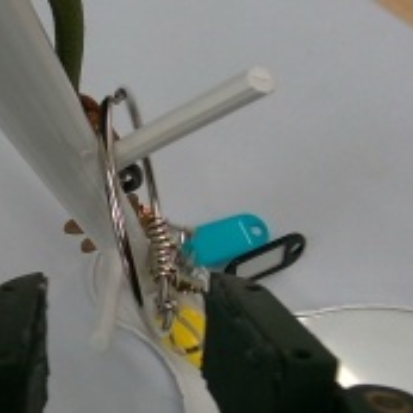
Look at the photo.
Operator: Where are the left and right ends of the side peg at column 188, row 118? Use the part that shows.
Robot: column 113, row 158 and column 271, row 74
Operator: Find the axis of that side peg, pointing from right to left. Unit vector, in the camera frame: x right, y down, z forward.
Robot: x=-0.80, y=0.29, z=0.52
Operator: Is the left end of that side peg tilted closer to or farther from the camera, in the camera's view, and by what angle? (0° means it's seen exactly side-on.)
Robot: Farther by 30 deg.
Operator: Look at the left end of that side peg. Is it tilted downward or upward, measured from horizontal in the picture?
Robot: Down.
